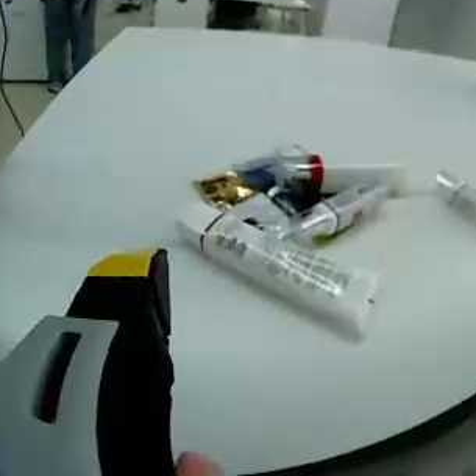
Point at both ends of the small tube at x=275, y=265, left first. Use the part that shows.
x=182, y=210 and x=373, y=309
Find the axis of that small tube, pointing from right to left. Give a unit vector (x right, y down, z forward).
x=-0.82, y=-0.46, z=0.34
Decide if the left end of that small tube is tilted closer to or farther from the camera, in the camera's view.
farther
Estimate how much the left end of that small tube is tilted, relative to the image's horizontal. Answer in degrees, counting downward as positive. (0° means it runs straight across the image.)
-27
